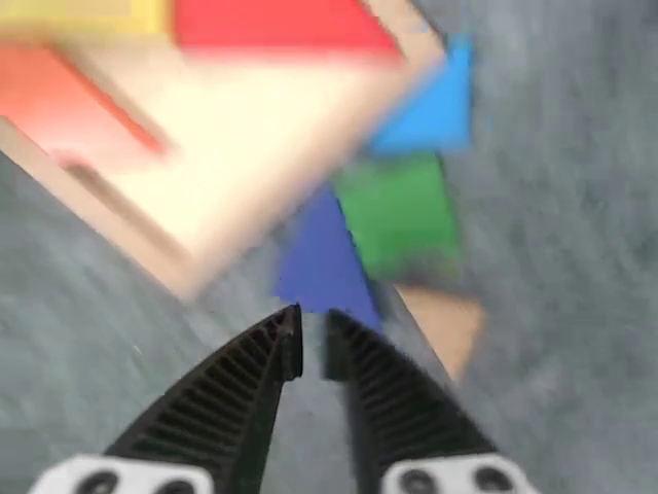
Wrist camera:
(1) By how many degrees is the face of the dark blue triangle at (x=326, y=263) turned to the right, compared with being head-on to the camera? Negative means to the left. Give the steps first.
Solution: Normal (right, down, forward): [0.06, 0.28, -0.96]
Result: 3
